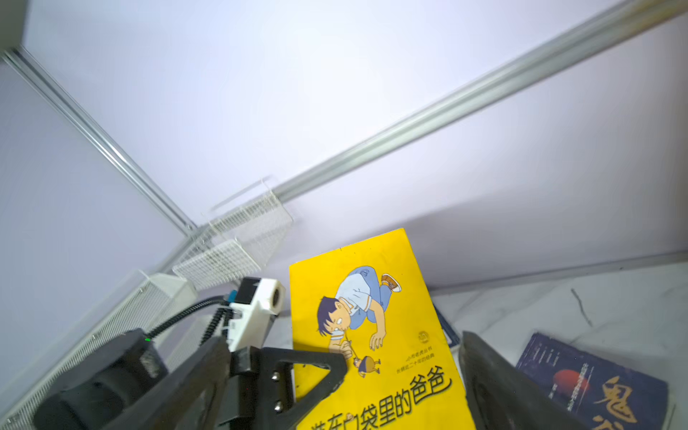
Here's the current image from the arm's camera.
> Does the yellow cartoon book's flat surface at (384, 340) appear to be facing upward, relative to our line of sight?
Yes
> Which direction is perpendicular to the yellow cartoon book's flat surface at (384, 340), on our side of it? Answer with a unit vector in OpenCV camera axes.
[-0.21, -0.59, -0.78]
